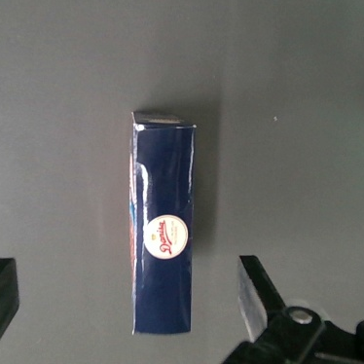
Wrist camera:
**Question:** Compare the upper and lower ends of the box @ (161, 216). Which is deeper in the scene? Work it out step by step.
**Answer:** Ends: upper (161, 112); lower (162, 333)
Axis, lower to upper (right, down, forward): x=0.01, y=-0.97, z=-0.24
Result: The lower end

